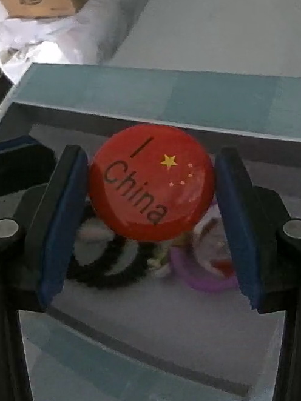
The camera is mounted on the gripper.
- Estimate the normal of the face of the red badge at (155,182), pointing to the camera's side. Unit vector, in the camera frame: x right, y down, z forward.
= x=-0.01, y=-0.36, z=-0.93
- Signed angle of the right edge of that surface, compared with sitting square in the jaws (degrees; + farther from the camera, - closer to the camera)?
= 0
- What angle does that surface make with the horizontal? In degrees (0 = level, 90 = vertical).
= 23 degrees
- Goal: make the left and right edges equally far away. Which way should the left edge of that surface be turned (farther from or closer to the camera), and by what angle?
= 0 degrees
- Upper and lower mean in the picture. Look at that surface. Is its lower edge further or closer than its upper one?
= Closer
